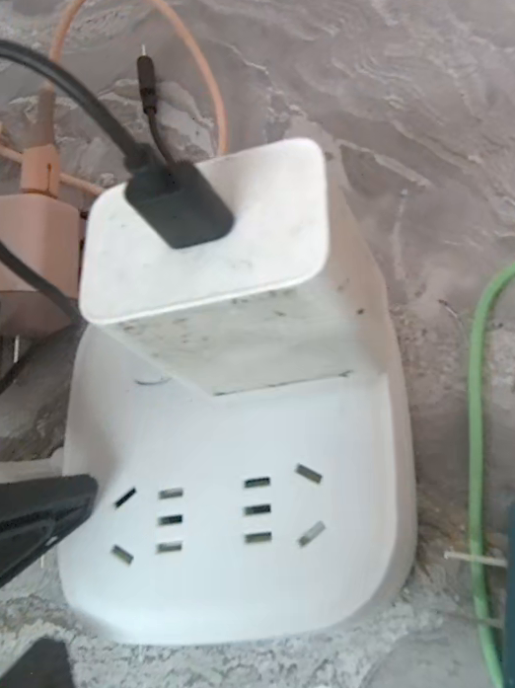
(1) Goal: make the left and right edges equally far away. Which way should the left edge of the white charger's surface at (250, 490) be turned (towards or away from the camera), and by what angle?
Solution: Turn it towards the camera by 23°.
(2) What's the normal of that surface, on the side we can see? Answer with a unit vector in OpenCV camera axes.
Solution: (-0.38, -0.30, -0.87)
